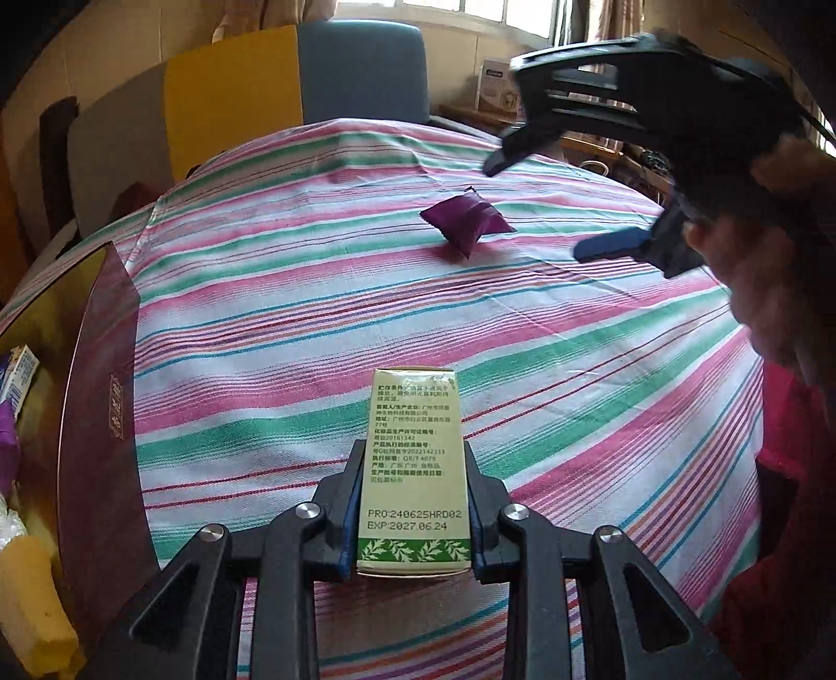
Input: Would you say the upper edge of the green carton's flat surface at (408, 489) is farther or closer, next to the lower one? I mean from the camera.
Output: Farther.
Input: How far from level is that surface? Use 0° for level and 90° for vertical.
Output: 7°.
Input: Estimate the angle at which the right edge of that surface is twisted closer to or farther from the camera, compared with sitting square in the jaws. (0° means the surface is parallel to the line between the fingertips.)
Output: 2° closer.
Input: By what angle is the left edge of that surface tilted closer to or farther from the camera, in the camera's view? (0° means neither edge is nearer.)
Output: 2° farther.
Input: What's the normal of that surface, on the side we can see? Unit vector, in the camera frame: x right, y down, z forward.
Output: x=-0.01, y=-0.75, z=-0.67
